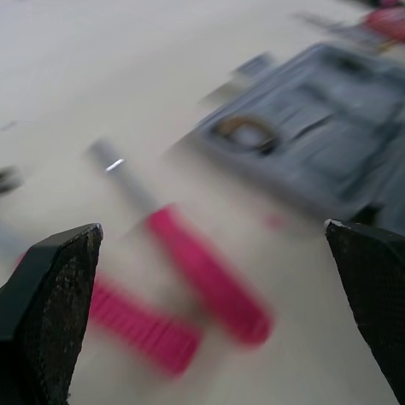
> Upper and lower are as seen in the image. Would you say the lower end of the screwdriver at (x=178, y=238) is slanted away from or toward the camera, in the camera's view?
toward
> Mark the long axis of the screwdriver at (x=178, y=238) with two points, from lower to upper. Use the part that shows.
(x=265, y=339) and (x=94, y=142)
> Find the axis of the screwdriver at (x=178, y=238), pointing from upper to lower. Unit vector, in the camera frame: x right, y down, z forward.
x=0.57, y=0.54, z=-0.62
